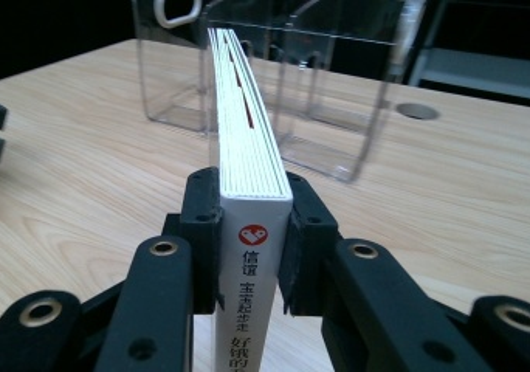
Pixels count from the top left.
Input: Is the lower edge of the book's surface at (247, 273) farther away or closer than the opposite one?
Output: farther away
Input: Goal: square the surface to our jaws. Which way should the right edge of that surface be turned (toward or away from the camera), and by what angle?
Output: turn it 1° toward the camera
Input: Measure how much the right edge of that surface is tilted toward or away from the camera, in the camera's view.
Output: 7° away from the camera
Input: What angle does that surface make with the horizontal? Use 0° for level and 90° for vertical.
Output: 83°
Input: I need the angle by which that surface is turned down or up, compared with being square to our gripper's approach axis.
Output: 12° down
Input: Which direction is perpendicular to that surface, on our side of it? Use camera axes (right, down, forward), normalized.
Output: [0.14, 0.50, -0.85]
